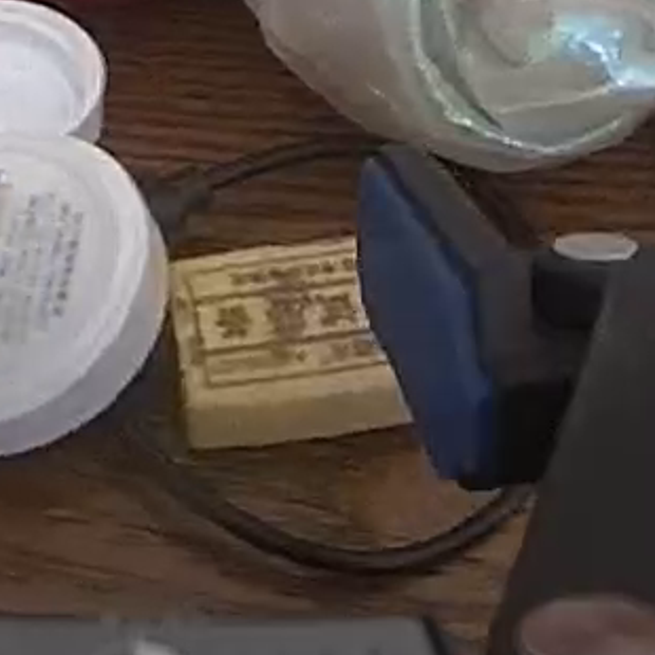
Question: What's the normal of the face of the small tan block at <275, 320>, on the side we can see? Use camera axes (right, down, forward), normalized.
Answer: [0.16, -0.46, -0.88]

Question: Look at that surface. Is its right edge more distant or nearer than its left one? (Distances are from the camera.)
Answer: more distant

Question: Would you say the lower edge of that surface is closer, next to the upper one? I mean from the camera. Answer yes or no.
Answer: yes

